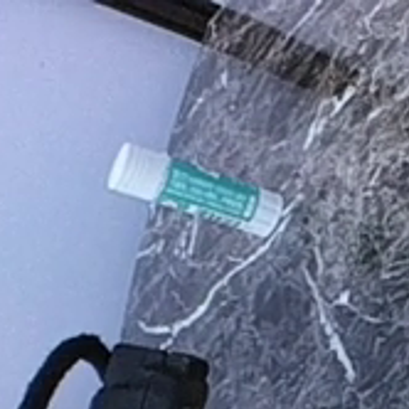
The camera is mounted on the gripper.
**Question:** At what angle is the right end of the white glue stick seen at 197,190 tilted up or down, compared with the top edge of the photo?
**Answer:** Down by 18 degrees

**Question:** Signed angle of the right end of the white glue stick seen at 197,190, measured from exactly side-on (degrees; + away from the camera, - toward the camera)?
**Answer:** 16

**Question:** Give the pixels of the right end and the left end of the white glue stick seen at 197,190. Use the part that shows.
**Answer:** 280,218 and 113,164

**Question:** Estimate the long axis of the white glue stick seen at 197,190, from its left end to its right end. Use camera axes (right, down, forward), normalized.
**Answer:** x=0.91, y=0.31, z=0.28

